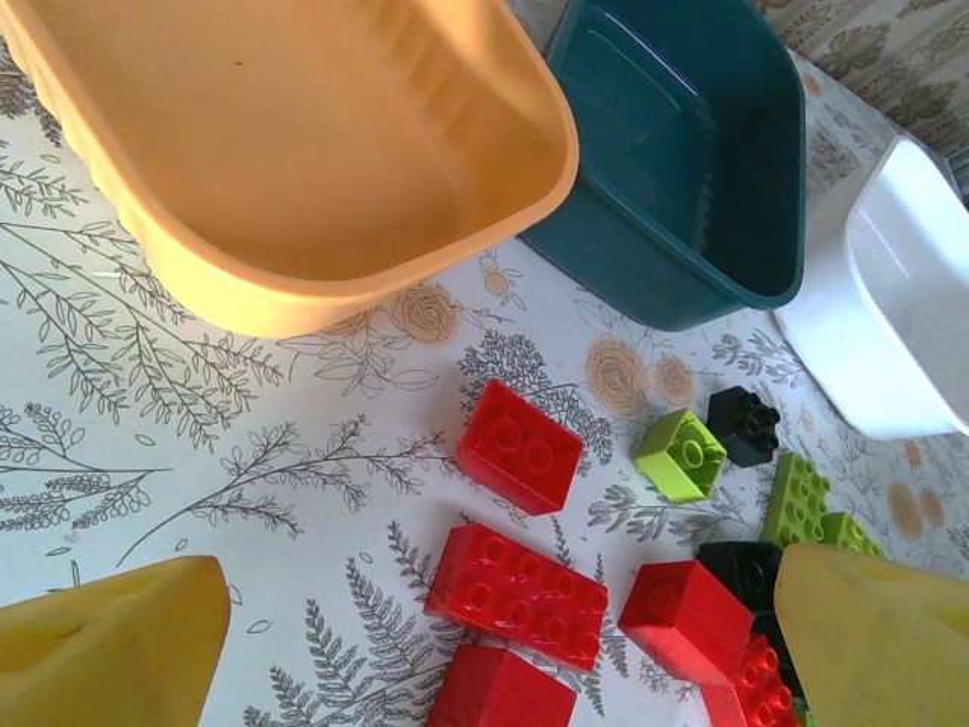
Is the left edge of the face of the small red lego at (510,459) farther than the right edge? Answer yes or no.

No.

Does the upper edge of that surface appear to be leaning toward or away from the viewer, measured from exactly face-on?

Away.

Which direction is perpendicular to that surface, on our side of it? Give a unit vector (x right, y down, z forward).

x=0.48, y=-0.33, z=-0.81

